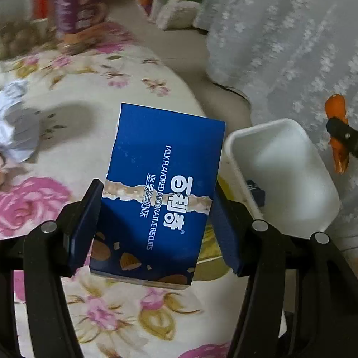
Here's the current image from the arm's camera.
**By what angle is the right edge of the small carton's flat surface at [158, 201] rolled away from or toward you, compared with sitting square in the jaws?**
1° toward

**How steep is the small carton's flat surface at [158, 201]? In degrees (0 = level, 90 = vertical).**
23°

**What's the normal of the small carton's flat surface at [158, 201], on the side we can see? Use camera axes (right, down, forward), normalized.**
(0.10, -0.03, -0.99)

